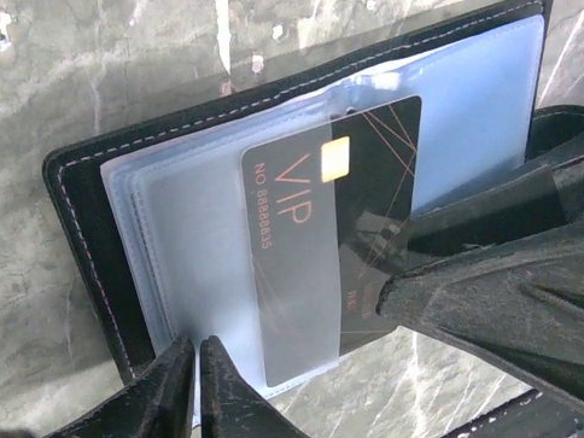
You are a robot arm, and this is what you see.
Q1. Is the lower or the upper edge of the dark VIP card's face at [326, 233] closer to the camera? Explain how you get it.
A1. Normal (right, down, forward): [0.56, 0.36, -0.75]
Result: The upper edge.

